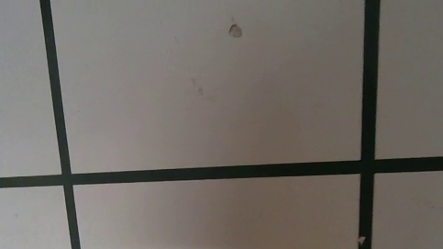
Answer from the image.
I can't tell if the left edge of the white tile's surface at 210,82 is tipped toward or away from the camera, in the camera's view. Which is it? Away
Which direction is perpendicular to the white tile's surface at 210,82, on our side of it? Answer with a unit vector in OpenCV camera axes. (-0.17, -0.05, -0.98)
